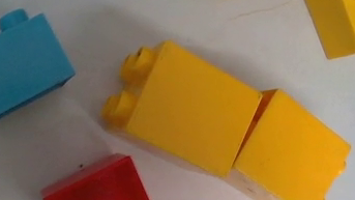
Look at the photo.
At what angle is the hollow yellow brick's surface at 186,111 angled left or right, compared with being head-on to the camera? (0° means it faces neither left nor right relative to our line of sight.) Right by 22°
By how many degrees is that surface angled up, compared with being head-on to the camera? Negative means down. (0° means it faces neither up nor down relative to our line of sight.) 2
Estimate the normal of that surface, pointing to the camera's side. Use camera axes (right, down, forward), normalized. [0.36, -0.06, -0.93]
